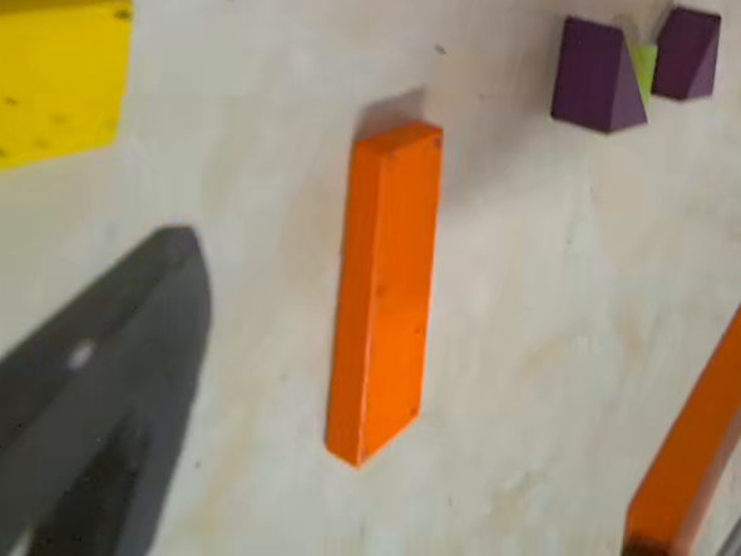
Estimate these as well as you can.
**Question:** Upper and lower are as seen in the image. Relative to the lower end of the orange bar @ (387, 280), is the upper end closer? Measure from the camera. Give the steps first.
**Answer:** Ends: upper (401, 122); lower (370, 464)
Axis, lower to upper (right, down, forward): [0.04, -0.89, -0.46]
Result: Yes

